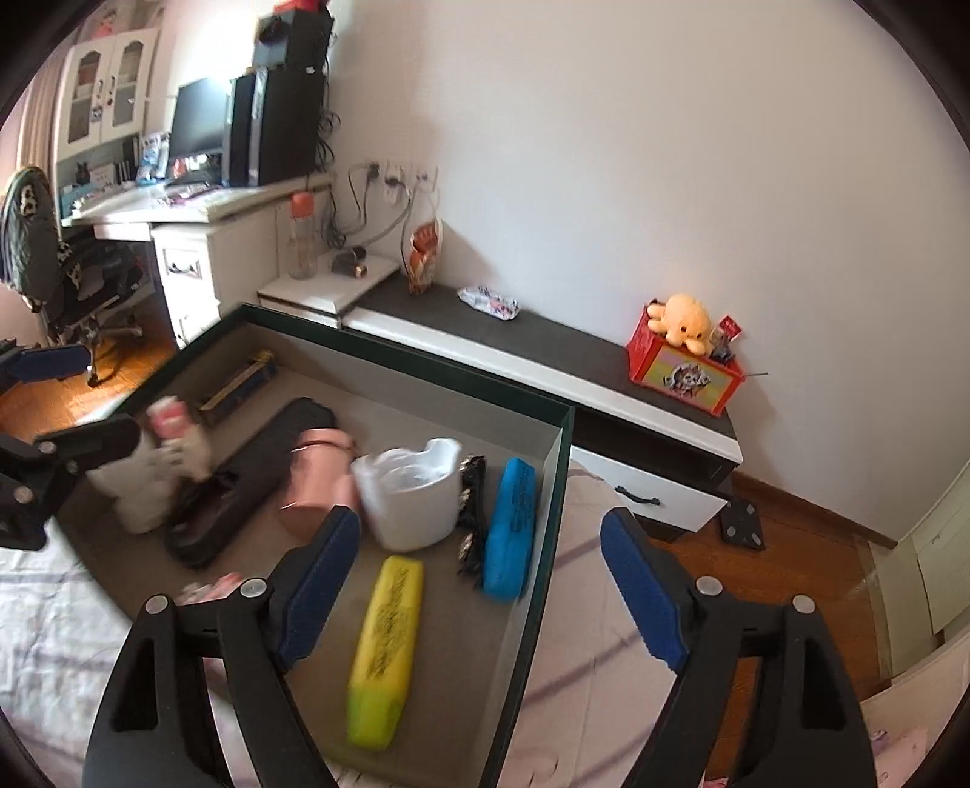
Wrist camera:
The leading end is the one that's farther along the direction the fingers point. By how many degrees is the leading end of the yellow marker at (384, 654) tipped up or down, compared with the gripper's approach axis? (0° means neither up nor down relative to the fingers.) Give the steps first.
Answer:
Ends: upper (403, 556); lower (368, 750)
Axis, lower to upper (right, down, forward): (0.05, -0.58, 0.81)
Fingers: (-0.02, -0.20, 0.98)
Result: up by 24 degrees
